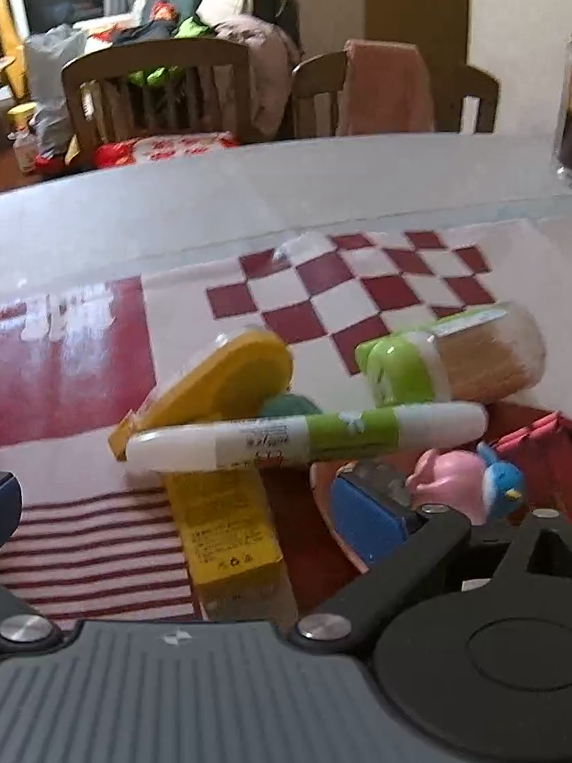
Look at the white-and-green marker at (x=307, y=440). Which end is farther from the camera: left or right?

right

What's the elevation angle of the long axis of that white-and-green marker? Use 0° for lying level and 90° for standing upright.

2 degrees

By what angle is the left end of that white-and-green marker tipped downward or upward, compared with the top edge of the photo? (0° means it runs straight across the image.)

5 degrees down

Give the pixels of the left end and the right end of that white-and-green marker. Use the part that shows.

(x=124, y=453) and (x=487, y=418)

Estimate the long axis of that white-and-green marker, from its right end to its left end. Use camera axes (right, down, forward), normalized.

(-0.98, 0.07, -0.16)

